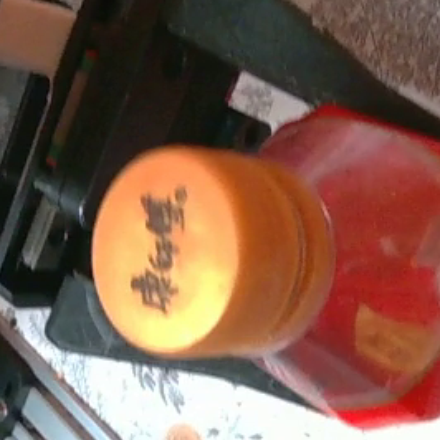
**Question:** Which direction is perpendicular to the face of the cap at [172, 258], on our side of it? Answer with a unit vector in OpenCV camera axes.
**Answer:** x=-0.57, y=-0.12, z=-0.81

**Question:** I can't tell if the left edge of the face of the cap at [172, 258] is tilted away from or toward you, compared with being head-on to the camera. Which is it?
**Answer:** Away

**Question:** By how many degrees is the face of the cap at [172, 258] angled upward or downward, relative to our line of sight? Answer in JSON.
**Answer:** {"direction": "up", "degrees": 5}

